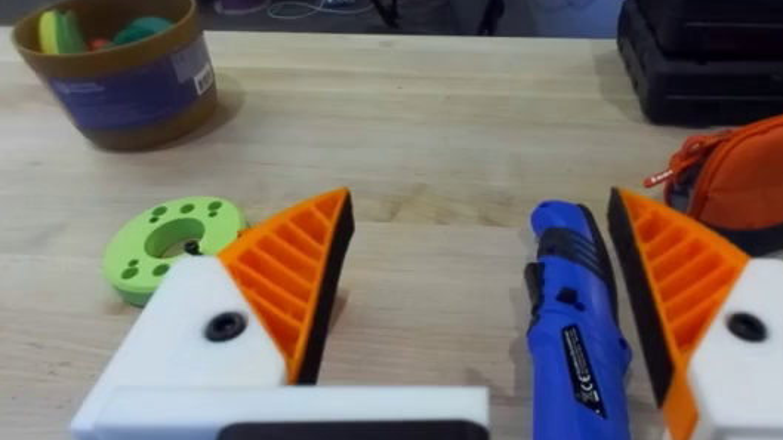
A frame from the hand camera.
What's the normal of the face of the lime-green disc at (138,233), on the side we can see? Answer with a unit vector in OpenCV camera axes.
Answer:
(-0.13, -0.71, -0.69)
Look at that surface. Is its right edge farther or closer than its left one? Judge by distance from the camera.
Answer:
closer
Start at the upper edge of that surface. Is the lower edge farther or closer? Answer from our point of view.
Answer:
closer
